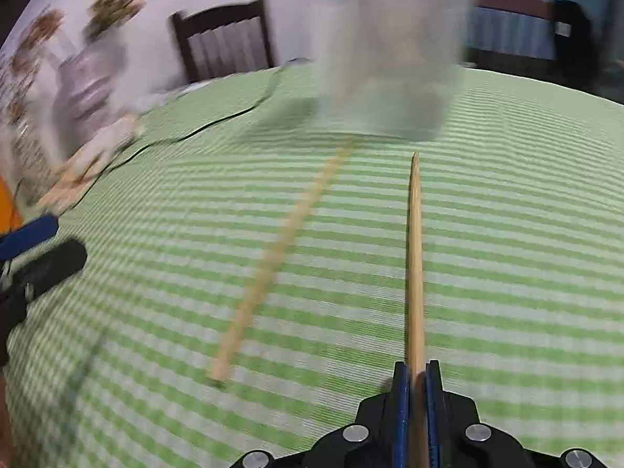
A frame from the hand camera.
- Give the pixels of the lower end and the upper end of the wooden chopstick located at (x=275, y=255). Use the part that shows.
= (x=213, y=381) and (x=352, y=137)
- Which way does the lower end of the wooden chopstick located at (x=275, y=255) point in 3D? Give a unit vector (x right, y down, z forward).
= [-0.35, 0.65, -0.67]
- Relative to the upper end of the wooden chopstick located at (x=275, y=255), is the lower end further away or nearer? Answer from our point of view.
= Nearer
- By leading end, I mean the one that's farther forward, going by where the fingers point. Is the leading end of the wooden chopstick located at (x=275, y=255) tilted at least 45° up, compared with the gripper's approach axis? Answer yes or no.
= No
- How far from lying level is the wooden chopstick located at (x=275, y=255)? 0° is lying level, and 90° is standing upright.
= 0°
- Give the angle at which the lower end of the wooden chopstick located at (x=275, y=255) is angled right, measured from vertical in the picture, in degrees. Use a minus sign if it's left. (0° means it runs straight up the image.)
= -30
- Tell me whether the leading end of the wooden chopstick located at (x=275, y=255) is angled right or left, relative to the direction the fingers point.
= Right
